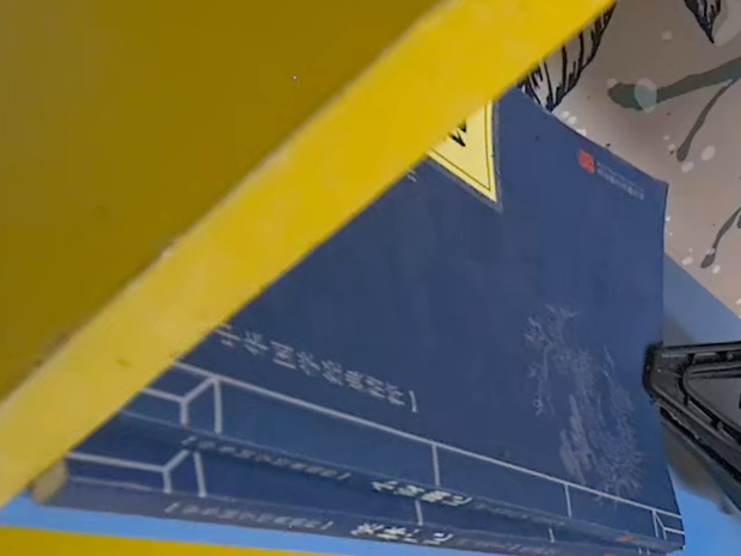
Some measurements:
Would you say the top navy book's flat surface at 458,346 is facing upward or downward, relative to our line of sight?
upward
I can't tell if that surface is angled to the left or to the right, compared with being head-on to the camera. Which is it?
to the right
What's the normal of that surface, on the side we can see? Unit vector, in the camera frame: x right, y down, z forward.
(0.66, -0.43, -0.62)
